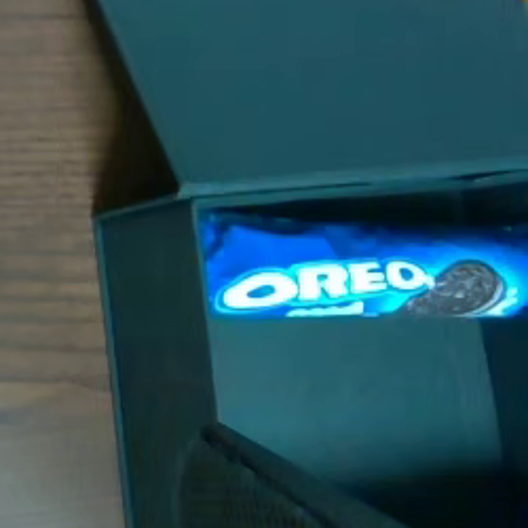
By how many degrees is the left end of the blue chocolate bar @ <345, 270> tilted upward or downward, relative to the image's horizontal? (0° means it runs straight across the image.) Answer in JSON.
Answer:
{"direction": "up", "degrees": 1}
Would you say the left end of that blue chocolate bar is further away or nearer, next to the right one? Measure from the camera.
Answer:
Nearer
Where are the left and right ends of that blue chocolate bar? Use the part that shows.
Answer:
<201, 268> and <527, 273>
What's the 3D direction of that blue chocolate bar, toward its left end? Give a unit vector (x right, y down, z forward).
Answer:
[-0.84, 0.00, -0.55]
